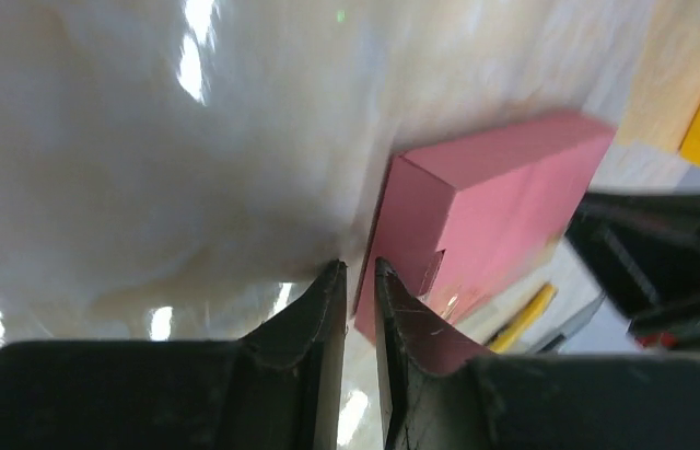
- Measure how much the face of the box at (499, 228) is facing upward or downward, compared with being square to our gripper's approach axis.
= 6° up
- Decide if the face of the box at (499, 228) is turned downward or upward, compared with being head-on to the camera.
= down
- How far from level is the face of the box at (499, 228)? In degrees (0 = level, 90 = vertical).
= 1°
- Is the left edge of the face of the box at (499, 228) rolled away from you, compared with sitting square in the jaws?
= no
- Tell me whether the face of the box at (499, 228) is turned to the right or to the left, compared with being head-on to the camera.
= right
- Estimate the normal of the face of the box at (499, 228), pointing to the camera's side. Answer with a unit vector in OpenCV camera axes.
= (0.64, 0.53, -0.56)
